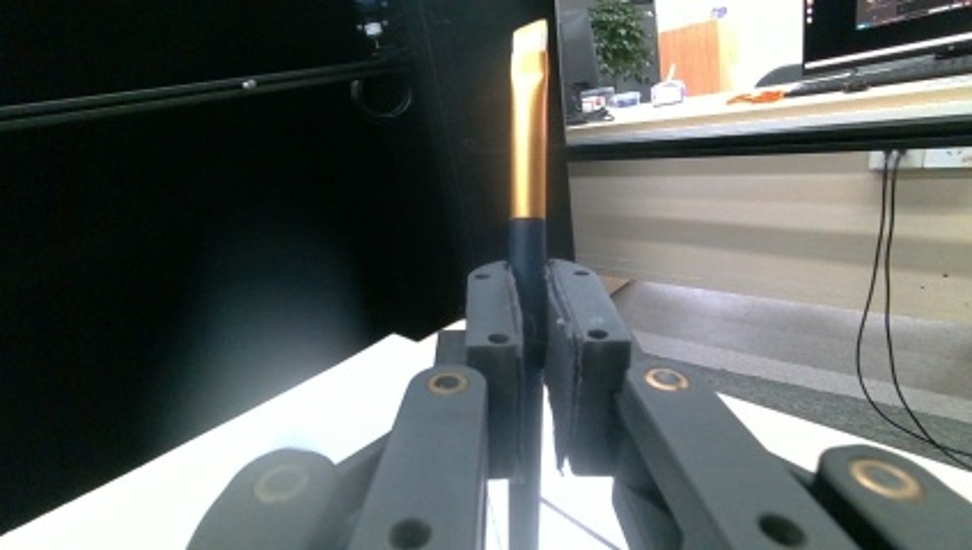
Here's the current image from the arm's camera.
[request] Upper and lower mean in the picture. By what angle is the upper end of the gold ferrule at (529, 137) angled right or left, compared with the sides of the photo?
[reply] 1 degree right
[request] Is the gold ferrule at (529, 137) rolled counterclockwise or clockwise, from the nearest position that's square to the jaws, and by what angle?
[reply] 1 degree clockwise
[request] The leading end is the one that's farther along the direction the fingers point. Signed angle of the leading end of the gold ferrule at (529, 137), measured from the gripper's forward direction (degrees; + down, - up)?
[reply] -73
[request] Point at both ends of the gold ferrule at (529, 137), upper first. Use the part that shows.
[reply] (530, 51) and (527, 216)
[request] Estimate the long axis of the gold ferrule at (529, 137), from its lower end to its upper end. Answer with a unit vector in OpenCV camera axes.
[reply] (0.02, -1.00, -0.01)
